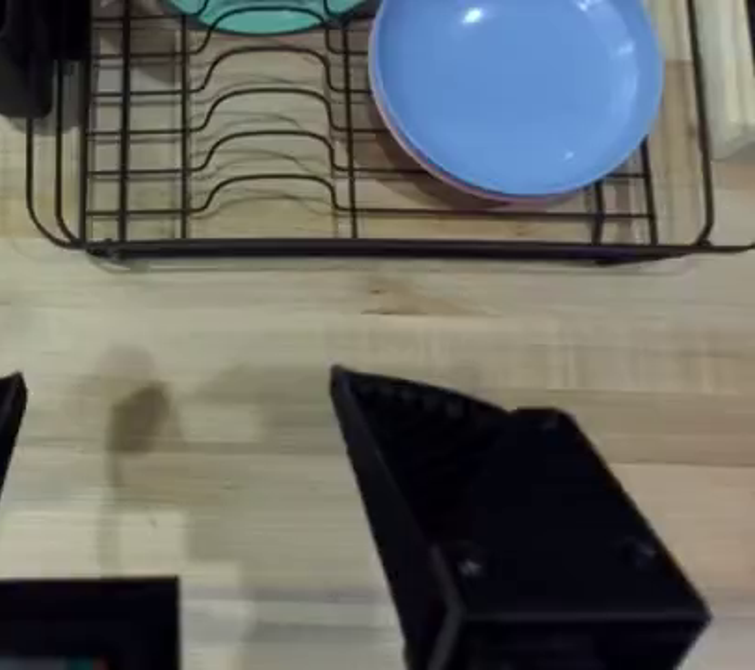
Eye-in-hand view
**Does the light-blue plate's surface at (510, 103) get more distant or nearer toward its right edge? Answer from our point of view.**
More distant.

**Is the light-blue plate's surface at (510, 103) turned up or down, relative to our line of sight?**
Up.

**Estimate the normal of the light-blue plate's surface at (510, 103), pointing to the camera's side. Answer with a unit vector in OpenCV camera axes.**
x=0.28, y=-0.27, z=-0.92

